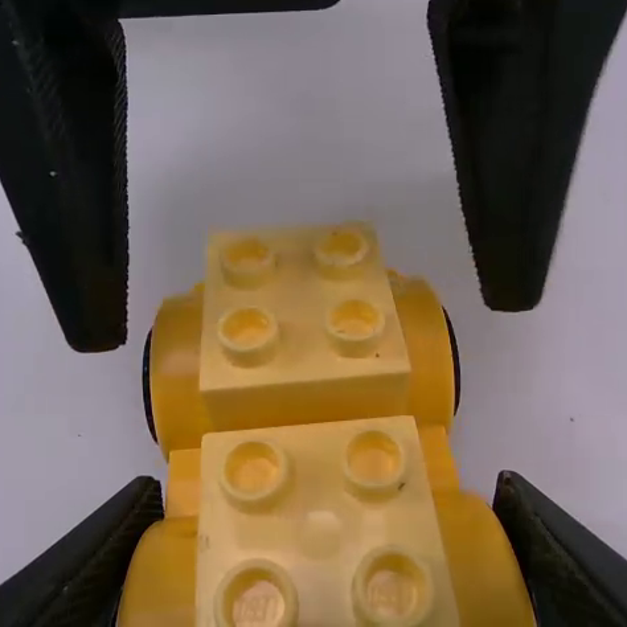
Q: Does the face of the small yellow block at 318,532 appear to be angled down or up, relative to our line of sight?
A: Up.
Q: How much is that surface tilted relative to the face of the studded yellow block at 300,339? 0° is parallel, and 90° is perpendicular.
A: 3 deg.
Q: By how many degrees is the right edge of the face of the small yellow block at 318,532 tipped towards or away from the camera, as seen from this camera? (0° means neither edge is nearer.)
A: 3 deg towards.
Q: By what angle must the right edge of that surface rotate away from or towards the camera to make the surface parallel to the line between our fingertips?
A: Turn it 1 deg away from the camera.
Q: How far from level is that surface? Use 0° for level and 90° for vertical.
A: 1 deg.
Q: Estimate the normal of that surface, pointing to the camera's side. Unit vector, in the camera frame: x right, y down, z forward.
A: [-0.06, -0.61, -0.79]
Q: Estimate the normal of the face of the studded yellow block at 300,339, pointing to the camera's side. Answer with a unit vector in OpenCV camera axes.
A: [-0.06, -0.57, -0.82]
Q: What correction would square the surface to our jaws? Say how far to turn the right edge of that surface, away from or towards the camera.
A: Turn it 2 deg away from the camera.
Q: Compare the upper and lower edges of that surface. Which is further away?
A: Upper.
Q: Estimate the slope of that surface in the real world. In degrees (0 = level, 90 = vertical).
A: 3 deg.
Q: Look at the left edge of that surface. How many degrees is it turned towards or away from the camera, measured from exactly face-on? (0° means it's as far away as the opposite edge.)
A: 5 deg away.
